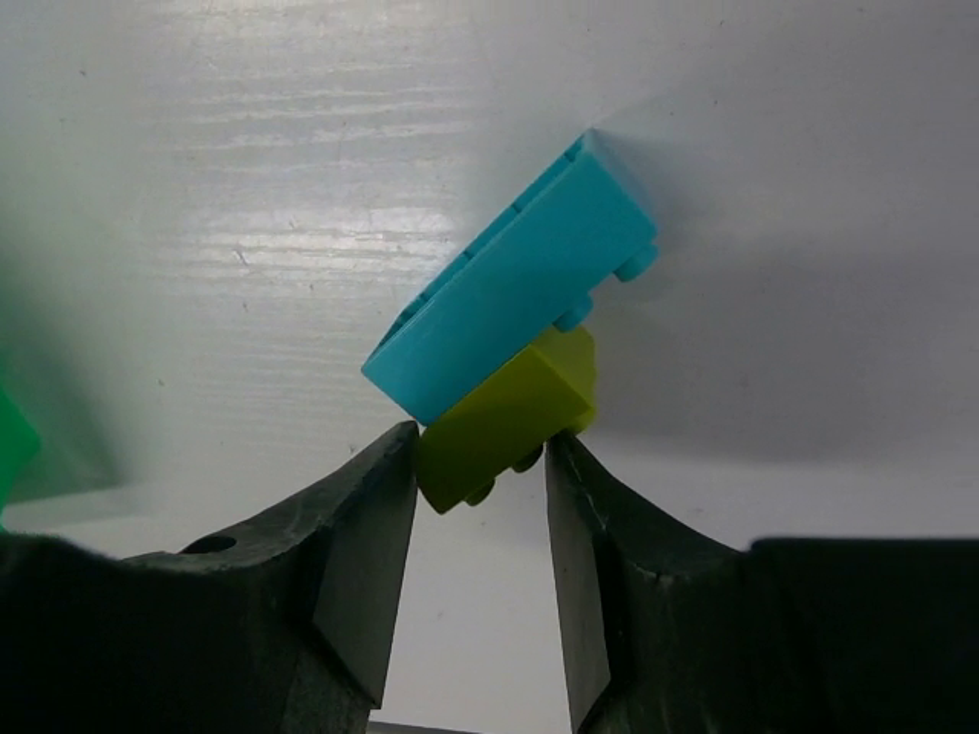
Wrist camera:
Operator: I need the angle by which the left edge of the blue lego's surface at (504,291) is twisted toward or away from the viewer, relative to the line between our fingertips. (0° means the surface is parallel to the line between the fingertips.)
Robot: 6 deg away
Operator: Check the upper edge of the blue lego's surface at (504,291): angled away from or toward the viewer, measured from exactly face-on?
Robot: Toward
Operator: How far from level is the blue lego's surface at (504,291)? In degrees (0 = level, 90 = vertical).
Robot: 2 deg
